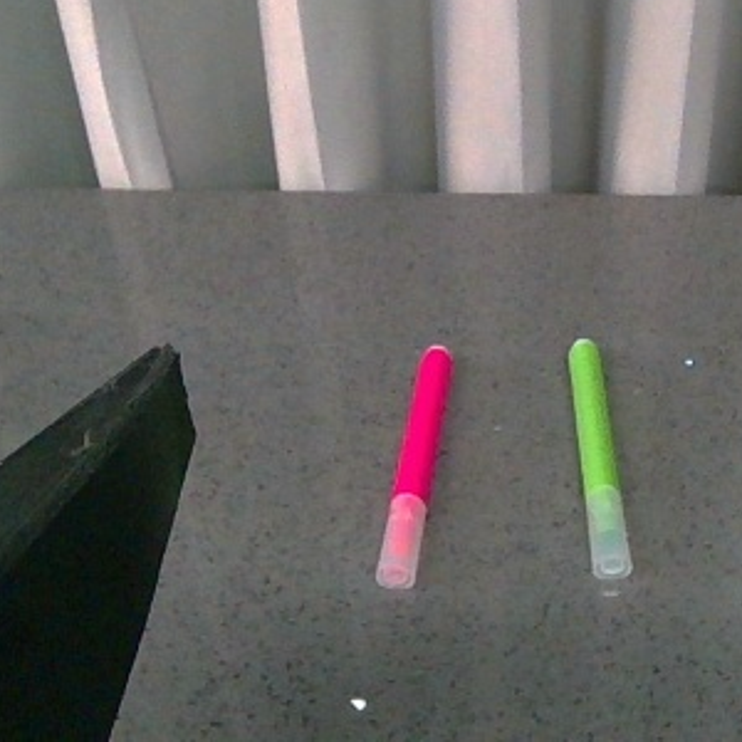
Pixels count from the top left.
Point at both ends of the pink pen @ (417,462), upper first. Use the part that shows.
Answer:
(439,345) and (393,588)
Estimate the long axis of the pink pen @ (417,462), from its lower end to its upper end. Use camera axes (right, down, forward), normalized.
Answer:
(0.17, -0.67, 0.72)
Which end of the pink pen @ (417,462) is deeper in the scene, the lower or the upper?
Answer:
Upper.
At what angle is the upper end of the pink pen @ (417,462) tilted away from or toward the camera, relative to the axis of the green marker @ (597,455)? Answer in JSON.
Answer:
{"direction": "toward", "degrees": 1}
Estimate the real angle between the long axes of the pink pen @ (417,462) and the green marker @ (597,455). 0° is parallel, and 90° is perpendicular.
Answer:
5 degrees.
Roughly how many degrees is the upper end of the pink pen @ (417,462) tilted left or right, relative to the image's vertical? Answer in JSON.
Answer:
{"direction": "right", "degrees": 11}
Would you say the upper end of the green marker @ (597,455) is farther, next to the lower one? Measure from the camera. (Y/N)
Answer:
Y
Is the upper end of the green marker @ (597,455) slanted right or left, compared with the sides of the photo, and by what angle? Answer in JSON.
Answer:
{"direction": "left", "degrees": 7}
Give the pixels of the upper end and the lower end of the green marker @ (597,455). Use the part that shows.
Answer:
(583,339) and (612,578)
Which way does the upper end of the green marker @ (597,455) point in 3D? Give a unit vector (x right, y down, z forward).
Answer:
(0.10, -0.67, 0.74)
